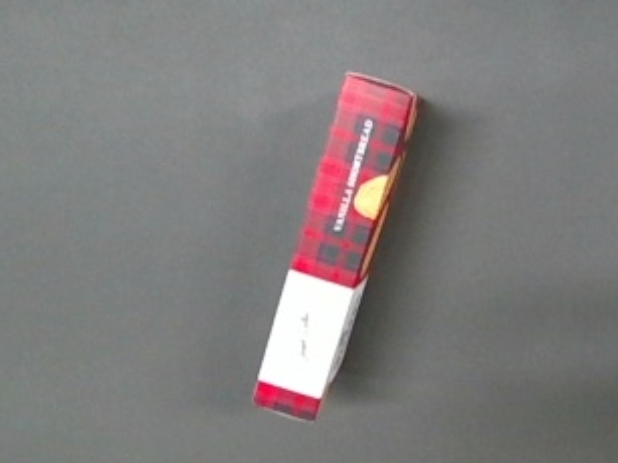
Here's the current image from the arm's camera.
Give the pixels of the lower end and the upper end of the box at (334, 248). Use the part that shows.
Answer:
(286, 414) and (384, 82)
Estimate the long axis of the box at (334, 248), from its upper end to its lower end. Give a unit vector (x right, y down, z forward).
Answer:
(-0.27, 0.95, 0.18)
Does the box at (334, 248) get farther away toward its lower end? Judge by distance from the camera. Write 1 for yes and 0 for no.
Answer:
1
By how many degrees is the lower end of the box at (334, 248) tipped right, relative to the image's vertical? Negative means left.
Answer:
-16
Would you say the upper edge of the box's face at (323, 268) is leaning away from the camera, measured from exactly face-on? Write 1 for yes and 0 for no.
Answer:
0
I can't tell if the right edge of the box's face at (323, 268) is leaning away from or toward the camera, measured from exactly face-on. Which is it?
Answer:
Toward the camera.
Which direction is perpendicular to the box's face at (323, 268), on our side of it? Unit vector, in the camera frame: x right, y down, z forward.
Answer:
(-0.18, 0.13, -0.98)
